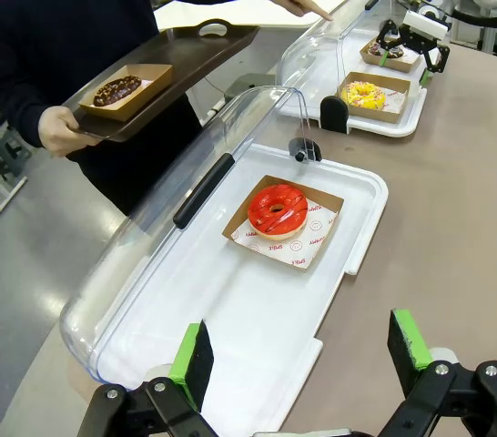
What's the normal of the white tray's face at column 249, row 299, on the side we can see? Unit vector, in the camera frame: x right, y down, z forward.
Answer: (-0.25, -0.56, -0.79)
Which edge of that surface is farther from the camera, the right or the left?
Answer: left
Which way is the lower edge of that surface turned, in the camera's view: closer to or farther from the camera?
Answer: closer
